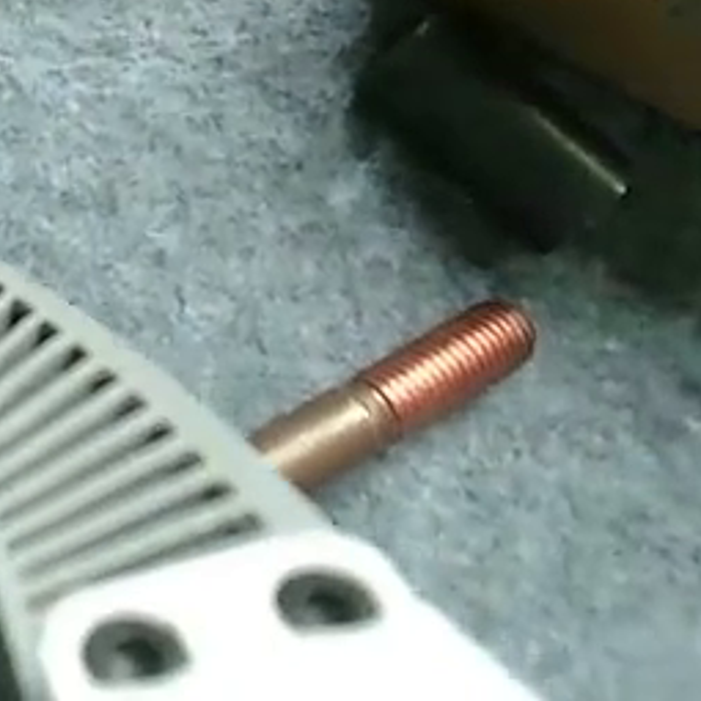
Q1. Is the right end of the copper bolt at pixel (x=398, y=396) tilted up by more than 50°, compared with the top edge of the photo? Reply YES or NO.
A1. NO

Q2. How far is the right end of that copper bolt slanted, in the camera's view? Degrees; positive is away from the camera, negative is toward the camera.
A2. 33

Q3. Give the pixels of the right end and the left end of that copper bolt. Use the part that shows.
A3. (x=529, y=320) and (x=271, y=470)

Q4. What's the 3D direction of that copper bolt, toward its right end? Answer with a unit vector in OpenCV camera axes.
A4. (0.73, -0.44, 0.53)

